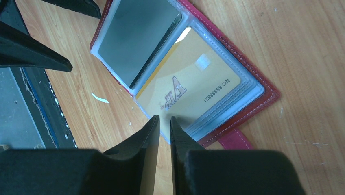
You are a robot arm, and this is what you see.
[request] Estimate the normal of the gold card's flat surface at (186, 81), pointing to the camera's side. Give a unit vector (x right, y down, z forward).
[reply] x=-0.53, y=0.24, z=-0.81
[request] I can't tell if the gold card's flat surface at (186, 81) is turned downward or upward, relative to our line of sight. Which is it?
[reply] down
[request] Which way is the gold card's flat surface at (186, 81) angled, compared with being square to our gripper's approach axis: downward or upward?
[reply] up
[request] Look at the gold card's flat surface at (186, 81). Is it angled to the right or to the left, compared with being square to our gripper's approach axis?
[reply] left
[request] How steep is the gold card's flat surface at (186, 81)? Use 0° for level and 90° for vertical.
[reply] 1°
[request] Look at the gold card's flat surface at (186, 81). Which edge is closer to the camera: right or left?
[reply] right
